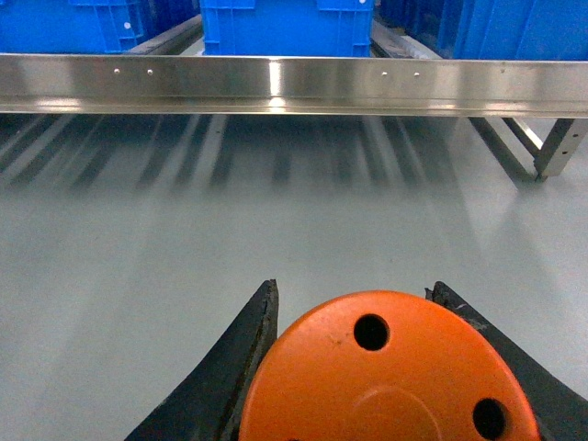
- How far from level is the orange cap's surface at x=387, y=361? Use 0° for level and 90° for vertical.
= 20 degrees
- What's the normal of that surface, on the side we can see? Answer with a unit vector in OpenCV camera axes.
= [-0.08, -0.46, -0.88]
